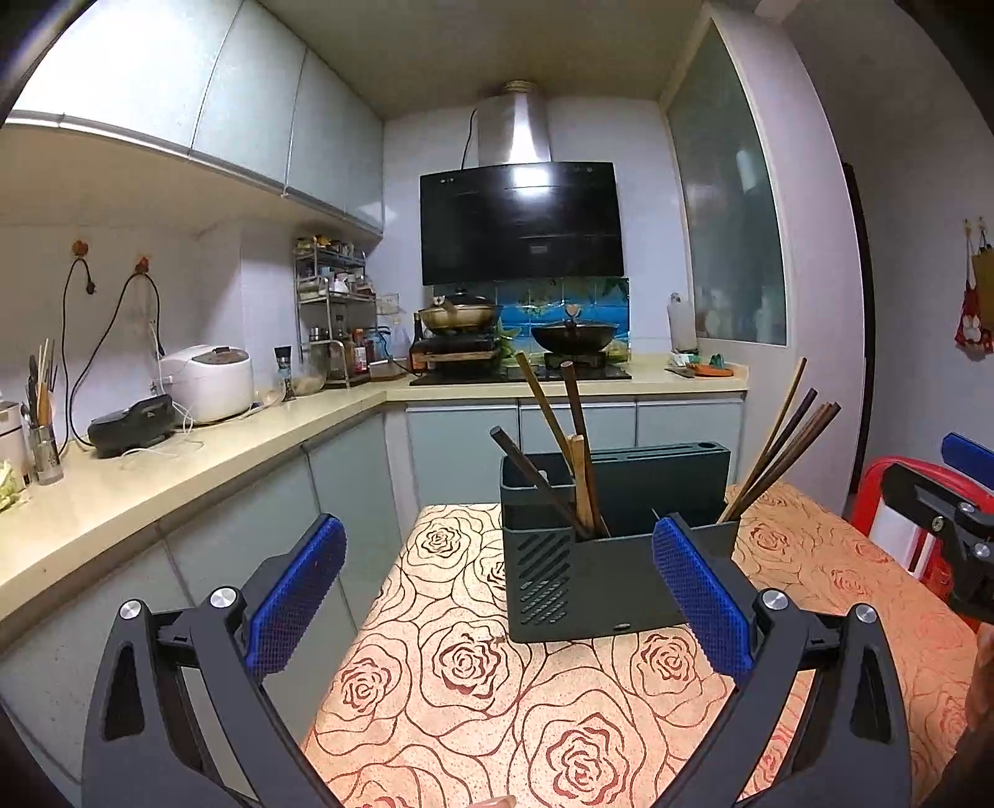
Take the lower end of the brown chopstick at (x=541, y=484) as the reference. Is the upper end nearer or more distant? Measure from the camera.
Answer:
nearer
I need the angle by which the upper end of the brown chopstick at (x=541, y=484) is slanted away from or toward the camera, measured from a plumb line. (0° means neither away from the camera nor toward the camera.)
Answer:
25° toward the camera
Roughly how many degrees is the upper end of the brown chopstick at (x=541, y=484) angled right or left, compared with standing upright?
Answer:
32° left
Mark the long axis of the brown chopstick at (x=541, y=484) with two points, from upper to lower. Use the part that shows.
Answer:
(x=492, y=428) and (x=590, y=539)
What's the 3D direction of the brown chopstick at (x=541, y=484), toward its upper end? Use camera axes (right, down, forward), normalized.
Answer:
(-0.57, -0.69, -0.45)
